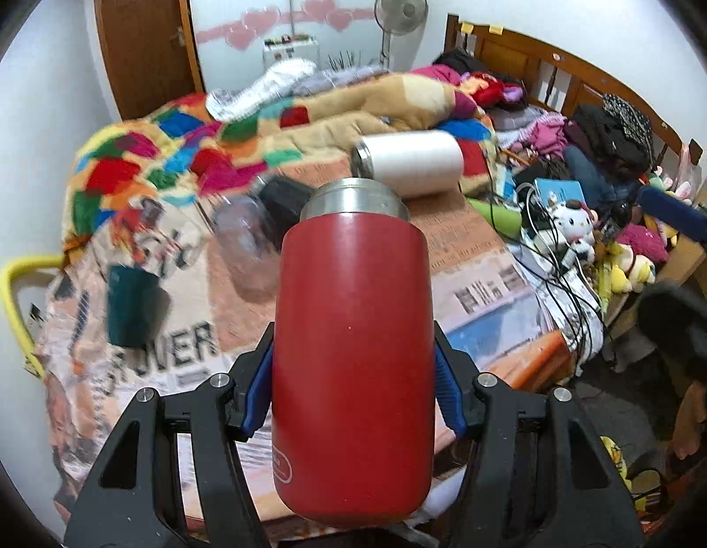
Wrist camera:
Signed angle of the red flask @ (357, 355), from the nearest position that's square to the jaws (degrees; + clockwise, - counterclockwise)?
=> -1
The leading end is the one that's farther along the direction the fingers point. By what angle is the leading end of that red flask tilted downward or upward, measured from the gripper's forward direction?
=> up by 53 degrees
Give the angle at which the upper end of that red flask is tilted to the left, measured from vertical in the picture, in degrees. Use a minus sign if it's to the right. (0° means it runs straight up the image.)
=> 1
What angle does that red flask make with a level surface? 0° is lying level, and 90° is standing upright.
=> 13 degrees
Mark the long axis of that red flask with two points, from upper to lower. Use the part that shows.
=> (355, 178) and (359, 526)
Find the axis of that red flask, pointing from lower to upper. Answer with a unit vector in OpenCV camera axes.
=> x=-0.01, y=-0.95, z=0.31
